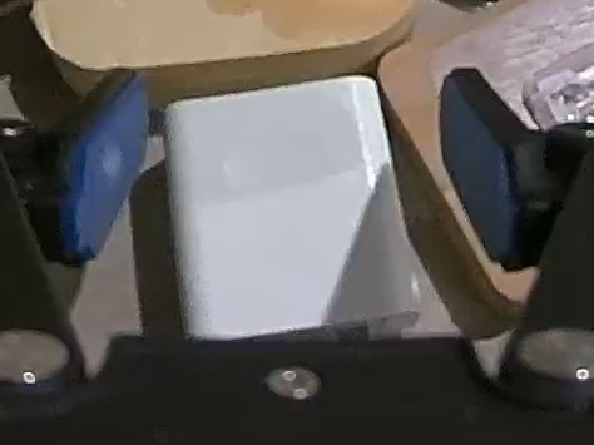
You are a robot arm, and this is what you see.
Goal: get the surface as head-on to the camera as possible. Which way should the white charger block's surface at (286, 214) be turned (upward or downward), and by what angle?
turn it 15° downward
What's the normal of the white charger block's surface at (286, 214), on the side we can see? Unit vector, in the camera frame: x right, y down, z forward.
x=-0.02, y=-0.26, z=-0.97
